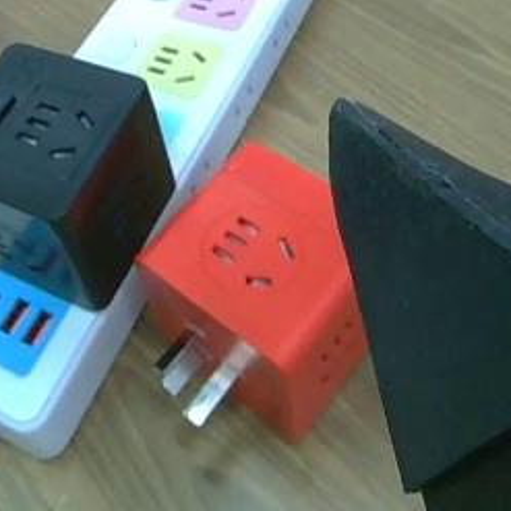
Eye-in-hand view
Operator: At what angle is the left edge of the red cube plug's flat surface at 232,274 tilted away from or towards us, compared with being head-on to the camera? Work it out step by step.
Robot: Normal (right, down, forward): [-0.08, -0.51, -0.86]
Result: 6 deg away
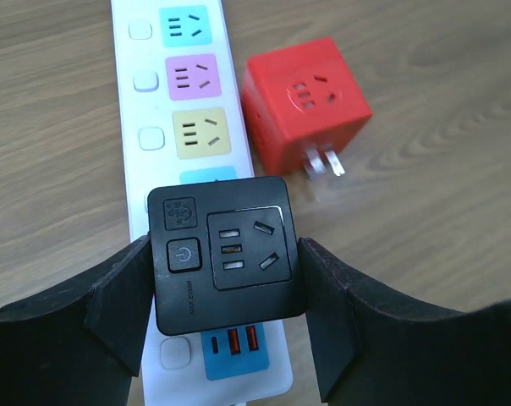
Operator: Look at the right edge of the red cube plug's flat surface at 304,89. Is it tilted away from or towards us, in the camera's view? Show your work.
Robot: Normal (right, down, forward): [0.15, -0.28, -0.95]
Result: Away
